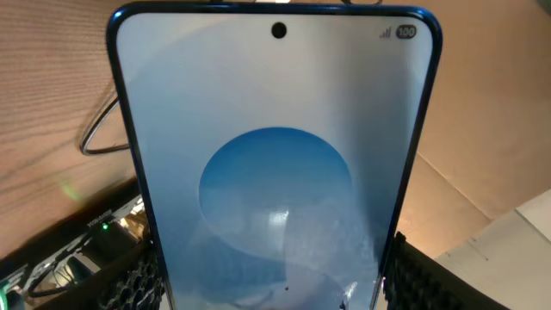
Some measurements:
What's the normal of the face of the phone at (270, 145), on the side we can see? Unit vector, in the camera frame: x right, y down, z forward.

[0.01, 0.39, -0.92]

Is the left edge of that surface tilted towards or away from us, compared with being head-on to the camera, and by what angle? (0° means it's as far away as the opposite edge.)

0°

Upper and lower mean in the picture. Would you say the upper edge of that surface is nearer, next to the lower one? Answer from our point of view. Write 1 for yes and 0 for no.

1

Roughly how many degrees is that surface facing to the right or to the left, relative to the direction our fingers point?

1° to the right

